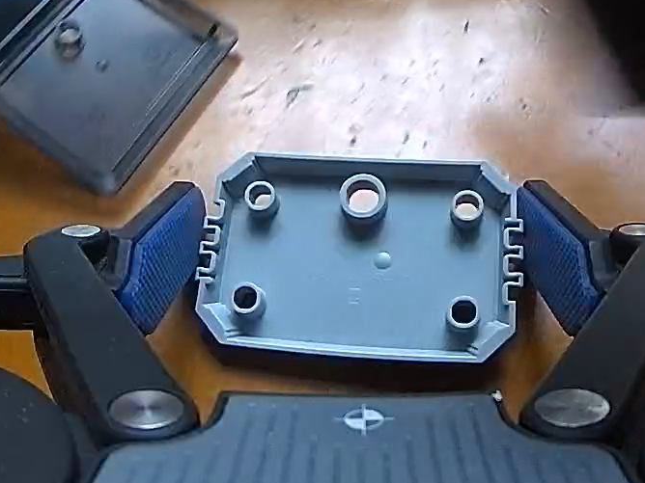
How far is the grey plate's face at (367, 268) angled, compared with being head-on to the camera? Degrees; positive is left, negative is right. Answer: 5
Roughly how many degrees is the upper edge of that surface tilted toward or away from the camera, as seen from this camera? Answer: 21° away
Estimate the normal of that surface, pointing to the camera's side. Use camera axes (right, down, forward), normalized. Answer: (-0.13, -0.39, -0.91)
